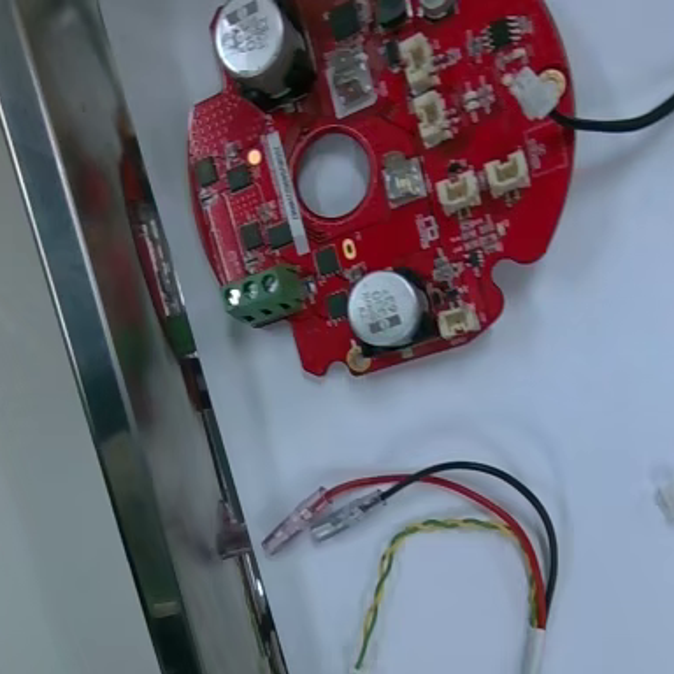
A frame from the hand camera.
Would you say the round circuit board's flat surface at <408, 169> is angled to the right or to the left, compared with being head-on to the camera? To the left
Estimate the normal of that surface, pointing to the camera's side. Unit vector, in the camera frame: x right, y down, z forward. (-0.29, -0.02, -0.96)
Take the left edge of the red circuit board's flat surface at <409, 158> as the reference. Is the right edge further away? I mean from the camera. No
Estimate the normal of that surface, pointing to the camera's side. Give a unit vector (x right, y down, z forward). (-0.29, -0.02, -0.96)
